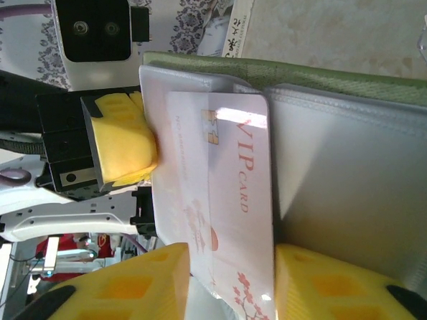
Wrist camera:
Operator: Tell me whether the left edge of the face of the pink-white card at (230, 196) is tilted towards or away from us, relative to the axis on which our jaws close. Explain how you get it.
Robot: Normal (right, down, forward): (-0.78, 0.24, -0.57)
Line between the fingertips: (1.00, 0.00, -0.05)
Result: Away from us
